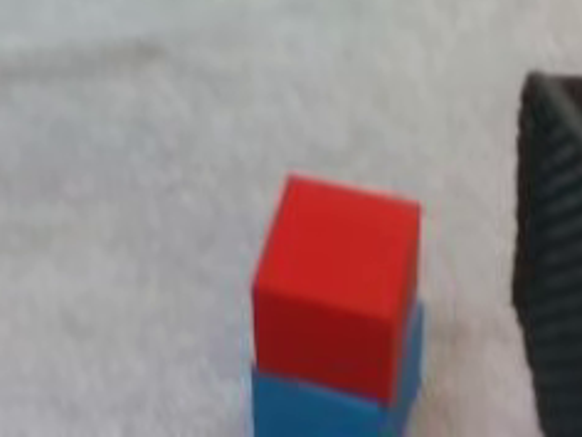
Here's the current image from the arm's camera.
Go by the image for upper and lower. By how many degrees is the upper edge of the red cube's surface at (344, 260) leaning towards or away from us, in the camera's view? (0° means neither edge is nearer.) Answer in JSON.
{"direction": "away", "degrees": 37}

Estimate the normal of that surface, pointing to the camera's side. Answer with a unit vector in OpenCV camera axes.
x=-0.02, y=-0.63, z=-0.78

